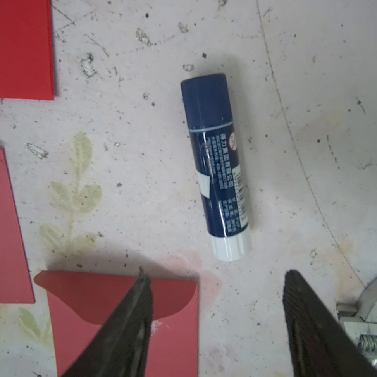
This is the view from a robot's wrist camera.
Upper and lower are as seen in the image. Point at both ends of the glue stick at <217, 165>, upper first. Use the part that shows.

<202, 75> and <233, 260>

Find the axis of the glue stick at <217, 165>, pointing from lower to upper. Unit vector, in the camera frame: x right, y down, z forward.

x=-0.20, y=-0.93, z=-0.31

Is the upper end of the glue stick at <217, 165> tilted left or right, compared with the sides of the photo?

left

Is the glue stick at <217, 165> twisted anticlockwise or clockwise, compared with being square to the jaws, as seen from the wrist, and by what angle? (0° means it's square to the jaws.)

anticlockwise by 11 degrees

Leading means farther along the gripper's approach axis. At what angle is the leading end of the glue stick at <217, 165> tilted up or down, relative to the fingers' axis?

up by 73 degrees

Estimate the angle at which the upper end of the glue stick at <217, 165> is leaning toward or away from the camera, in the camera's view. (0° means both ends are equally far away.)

toward by 17 degrees

